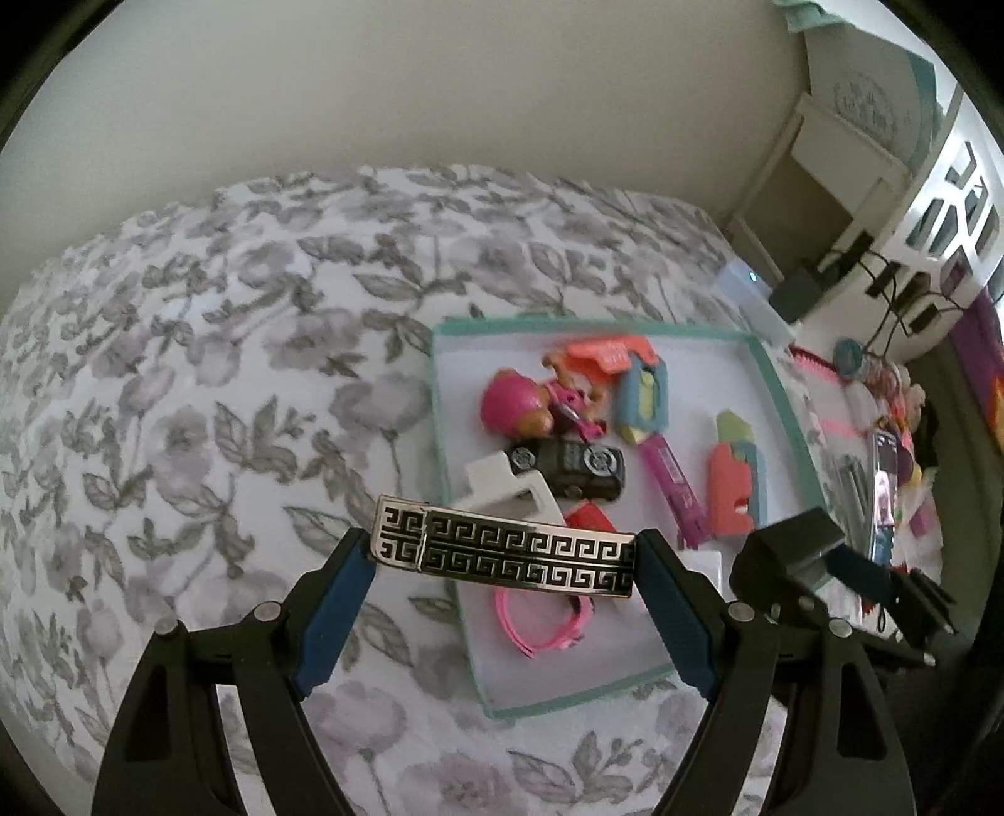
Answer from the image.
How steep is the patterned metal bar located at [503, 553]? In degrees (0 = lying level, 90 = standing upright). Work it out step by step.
Ends: left [373, 524]; right [634, 571]
Axis, right to left (right, down, forward): x=-0.98, y=-0.20, z=-0.01
Up: x=0.16, y=-0.48, z=-0.86
Result: 3°

